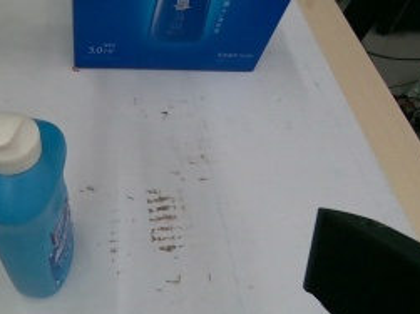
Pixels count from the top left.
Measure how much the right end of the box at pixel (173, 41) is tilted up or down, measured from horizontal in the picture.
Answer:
0°
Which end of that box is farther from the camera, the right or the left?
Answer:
the right end
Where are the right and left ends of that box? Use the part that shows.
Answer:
(281, 41) and (73, 41)
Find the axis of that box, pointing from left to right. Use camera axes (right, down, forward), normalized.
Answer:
(0.95, 0.01, 0.31)
